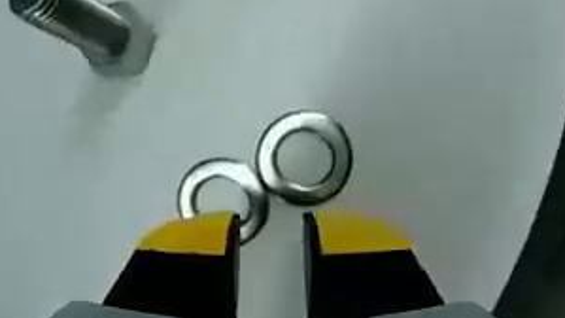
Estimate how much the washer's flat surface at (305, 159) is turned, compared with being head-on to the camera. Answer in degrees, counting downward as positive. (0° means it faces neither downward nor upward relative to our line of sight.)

3

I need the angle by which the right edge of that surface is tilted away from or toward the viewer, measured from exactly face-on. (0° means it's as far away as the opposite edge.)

1 deg toward

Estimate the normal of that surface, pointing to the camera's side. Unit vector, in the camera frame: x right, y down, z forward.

(-0.08, 0.05, -1.00)

